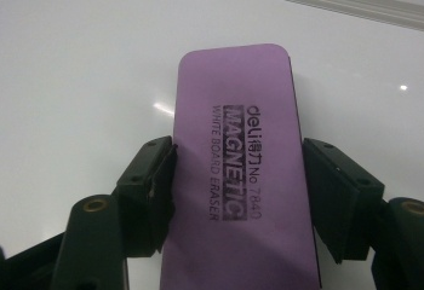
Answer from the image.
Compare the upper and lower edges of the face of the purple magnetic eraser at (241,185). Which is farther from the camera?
the upper edge
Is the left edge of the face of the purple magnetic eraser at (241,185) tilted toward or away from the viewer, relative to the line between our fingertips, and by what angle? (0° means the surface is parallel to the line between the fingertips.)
away from the viewer by 9 degrees
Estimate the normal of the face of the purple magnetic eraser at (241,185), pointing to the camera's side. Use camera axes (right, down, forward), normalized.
(-0.15, -0.38, -0.91)
